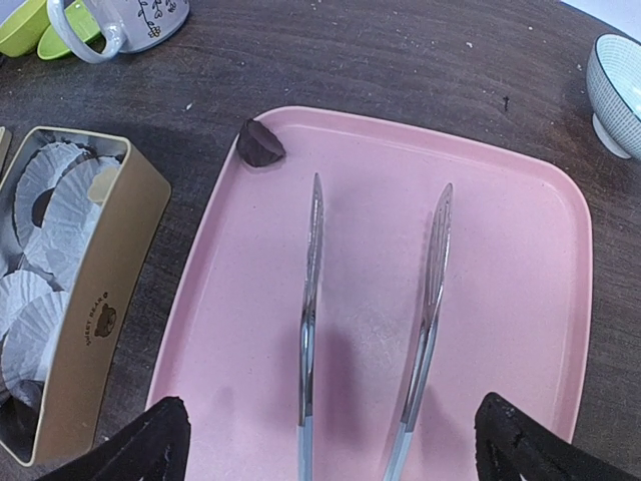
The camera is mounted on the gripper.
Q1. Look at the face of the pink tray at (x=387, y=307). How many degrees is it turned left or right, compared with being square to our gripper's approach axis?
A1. 3° left

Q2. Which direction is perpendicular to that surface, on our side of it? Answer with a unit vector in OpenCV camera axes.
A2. [-0.07, -0.31, -0.95]

